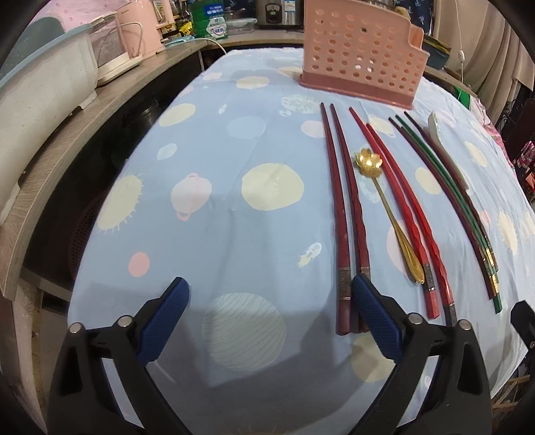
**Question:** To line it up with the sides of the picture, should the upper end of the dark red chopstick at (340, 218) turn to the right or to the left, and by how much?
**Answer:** Turn it 5° to the right.

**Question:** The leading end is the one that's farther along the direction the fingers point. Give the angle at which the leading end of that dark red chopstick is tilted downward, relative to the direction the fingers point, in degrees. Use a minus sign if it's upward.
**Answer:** -43

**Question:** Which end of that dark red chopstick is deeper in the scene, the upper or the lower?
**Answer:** The upper end.

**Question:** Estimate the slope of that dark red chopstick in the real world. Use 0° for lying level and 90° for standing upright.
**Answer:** 1°.

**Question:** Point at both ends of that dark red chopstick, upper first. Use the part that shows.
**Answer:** (321, 103) and (343, 334)

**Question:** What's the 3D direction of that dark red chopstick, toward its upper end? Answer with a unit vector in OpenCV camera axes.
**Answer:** (0.10, -0.85, 0.52)

